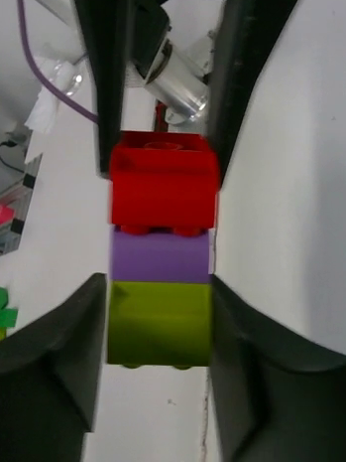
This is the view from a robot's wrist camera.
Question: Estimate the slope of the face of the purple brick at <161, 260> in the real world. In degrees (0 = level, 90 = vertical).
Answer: 60 deg

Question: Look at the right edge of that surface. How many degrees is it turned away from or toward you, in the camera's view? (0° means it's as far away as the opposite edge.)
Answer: away by 1 deg

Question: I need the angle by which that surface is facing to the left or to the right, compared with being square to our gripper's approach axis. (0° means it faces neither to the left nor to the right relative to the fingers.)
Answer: 0 deg

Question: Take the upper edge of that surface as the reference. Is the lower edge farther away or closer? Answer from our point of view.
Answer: farther away

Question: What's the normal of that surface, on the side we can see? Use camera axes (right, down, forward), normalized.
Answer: [0.04, 0.30, -0.95]

